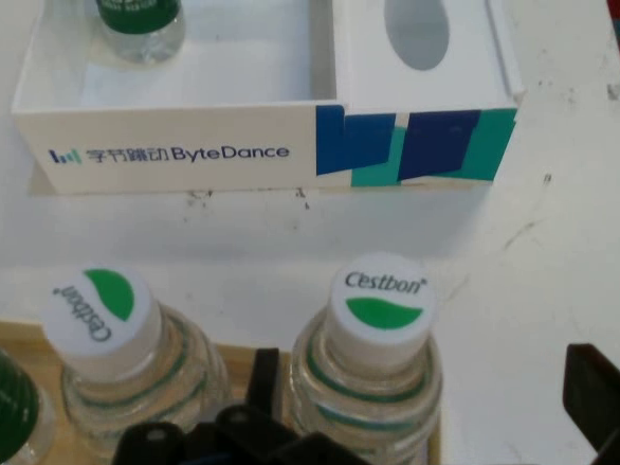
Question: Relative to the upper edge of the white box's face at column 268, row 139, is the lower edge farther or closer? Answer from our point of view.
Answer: Farther

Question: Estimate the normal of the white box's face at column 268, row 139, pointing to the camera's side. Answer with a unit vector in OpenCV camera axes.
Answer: (0.01, 0.84, -0.54)

